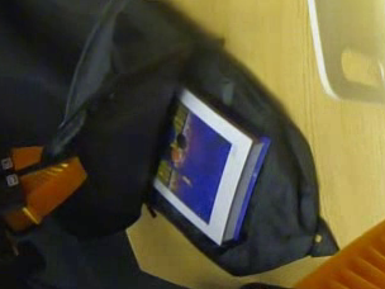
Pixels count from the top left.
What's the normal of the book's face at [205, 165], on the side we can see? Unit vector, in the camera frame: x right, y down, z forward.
x=-0.76, y=0.11, z=-0.64
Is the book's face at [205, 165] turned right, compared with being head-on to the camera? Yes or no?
No
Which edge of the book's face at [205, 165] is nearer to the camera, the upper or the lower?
Upper
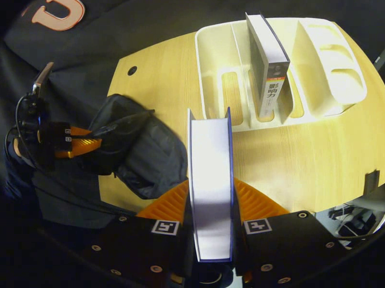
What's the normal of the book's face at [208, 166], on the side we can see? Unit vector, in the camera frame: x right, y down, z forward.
x=-0.19, y=-0.09, z=-0.98
